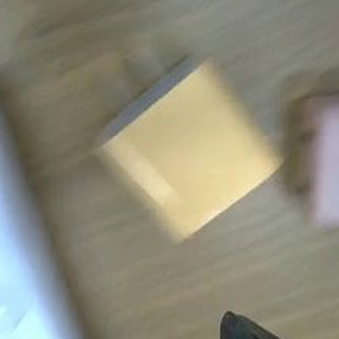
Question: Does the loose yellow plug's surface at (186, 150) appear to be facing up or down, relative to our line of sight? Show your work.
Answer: Normal (right, down, forward): x=0.09, y=0.28, z=-0.96
Result: down

